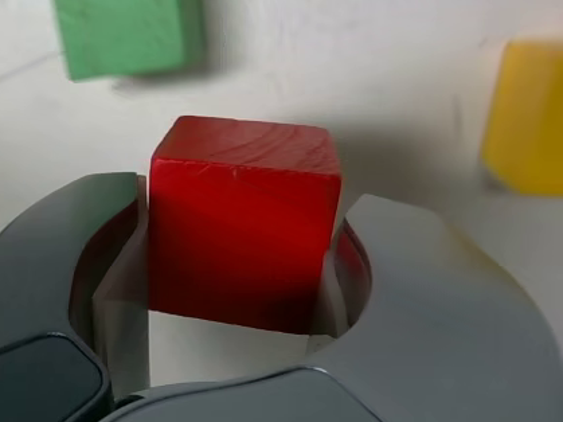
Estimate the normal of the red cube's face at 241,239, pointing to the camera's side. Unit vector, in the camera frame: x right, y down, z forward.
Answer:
[-0.05, 0.30, -0.95]
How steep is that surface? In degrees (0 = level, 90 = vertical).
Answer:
4 deg
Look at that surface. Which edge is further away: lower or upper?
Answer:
lower
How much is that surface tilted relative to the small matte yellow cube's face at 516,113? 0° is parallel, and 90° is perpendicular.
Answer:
88 deg
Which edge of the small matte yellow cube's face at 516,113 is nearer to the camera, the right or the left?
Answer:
right
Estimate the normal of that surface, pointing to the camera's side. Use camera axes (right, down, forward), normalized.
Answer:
[-1.00, -0.05, -0.01]
